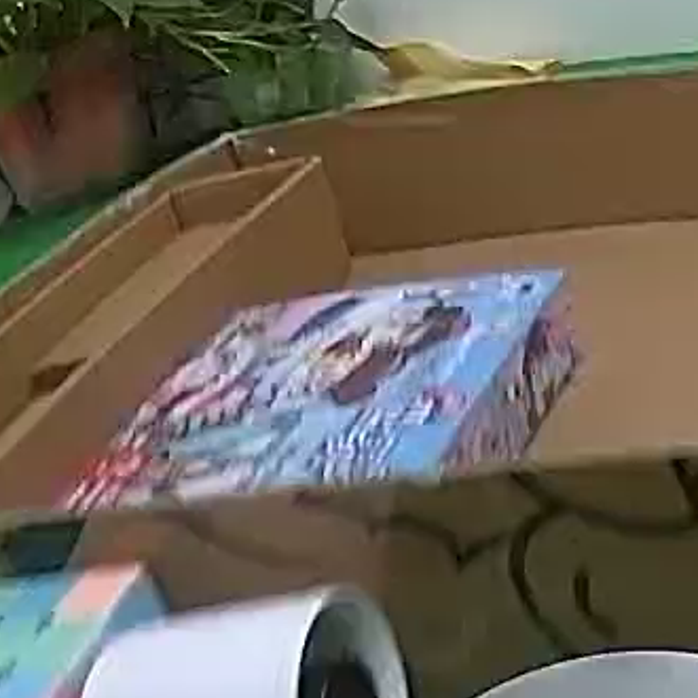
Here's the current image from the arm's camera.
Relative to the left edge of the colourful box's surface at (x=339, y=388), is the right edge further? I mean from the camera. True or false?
false
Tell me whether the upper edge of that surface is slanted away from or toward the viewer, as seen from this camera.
away
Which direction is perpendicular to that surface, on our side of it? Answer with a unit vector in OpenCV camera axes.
[-0.29, -0.89, -0.35]
